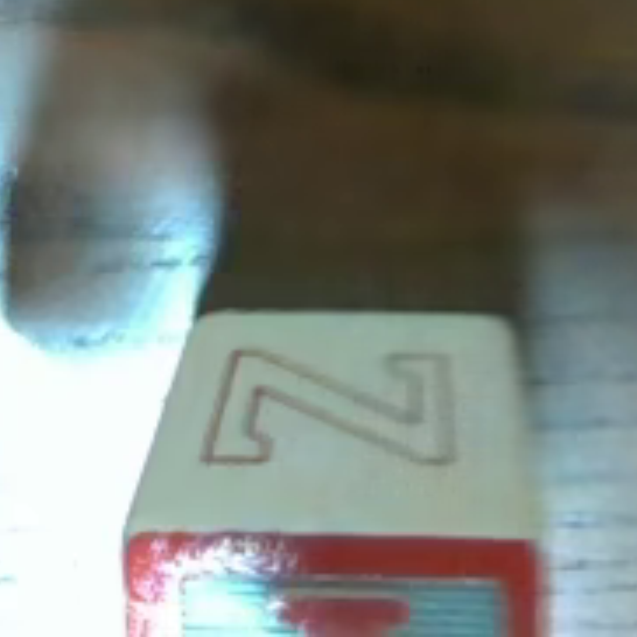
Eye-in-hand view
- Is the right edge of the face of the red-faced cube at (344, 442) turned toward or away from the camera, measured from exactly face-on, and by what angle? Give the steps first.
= Normal (right, down, forward): x=-0.06, y=-0.86, z=-0.51
Result: 5° toward
